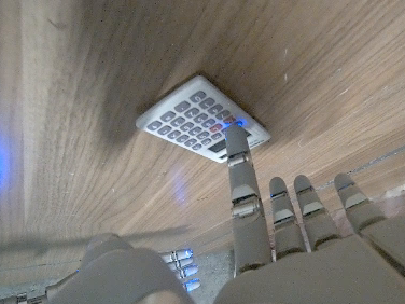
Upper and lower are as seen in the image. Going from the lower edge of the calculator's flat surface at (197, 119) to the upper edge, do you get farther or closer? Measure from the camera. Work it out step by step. Normal (right, down, forward): [0.12, 0.88, -0.47]
Result: Closer.
